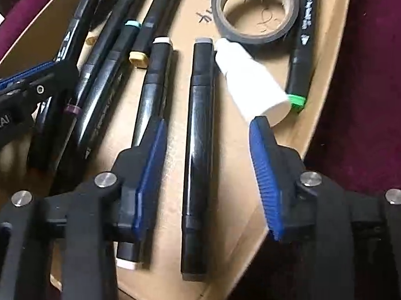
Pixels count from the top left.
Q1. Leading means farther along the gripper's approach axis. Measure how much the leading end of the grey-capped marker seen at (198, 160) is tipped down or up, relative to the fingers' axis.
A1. Up by 41°

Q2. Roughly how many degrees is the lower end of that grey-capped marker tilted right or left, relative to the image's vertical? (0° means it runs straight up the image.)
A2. Left by 3°

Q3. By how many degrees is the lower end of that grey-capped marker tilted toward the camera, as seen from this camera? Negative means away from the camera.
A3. 14

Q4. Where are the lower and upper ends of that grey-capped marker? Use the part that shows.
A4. (193, 281) and (204, 37)

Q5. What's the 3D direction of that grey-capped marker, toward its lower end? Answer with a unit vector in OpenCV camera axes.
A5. (-0.04, 0.97, -0.23)

